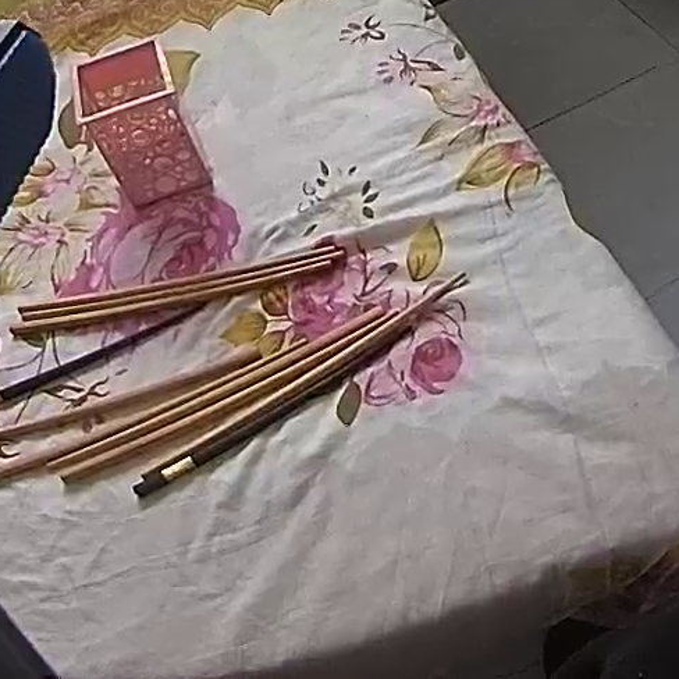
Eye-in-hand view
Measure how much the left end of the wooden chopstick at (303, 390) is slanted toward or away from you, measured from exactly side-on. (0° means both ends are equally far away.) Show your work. Ends: left (133, 489); right (465, 275)
Axis, right to left (right, down, forward): (-0.80, 0.59, -0.14)
Result: Toward me by 4°
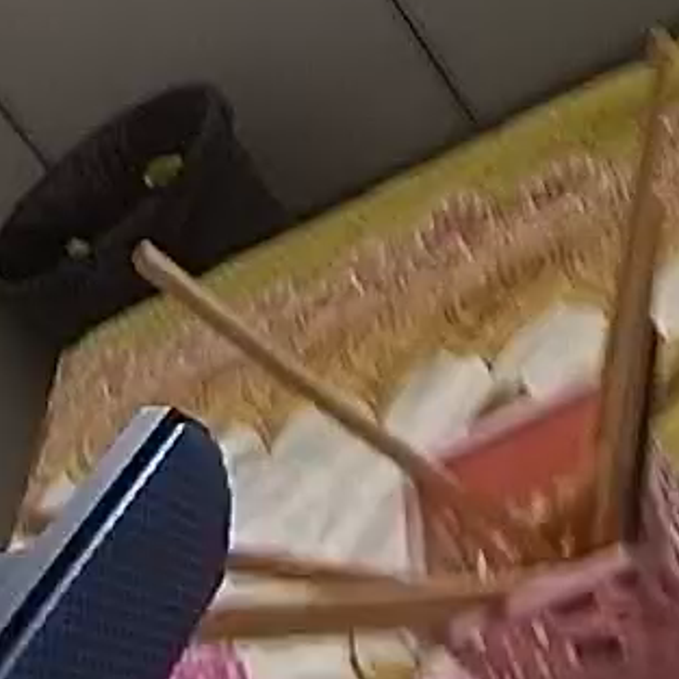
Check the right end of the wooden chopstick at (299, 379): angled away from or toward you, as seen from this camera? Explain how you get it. Ends: right (467, 499); left (136, 251)
Axis, left to right (right, down, forward): (0.80, 0.58, -0.16)
Result: Toward me
